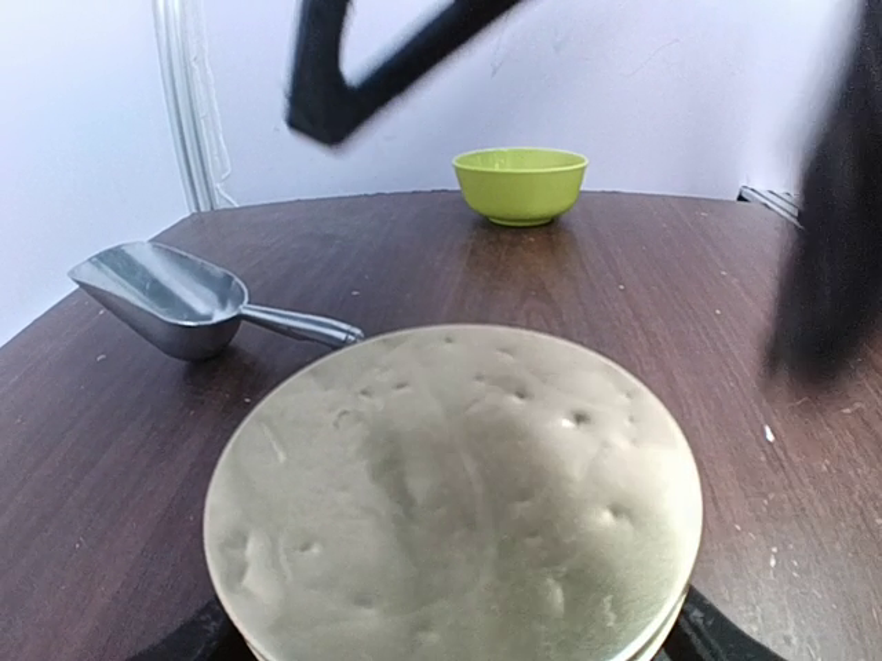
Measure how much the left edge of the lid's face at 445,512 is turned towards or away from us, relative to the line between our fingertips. Away by 3°.
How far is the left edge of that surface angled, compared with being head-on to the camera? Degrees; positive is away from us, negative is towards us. 5
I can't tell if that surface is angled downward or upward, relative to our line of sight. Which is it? Up.
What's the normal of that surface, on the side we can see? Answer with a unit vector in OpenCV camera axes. (-0.07, -0.82, -0.56)
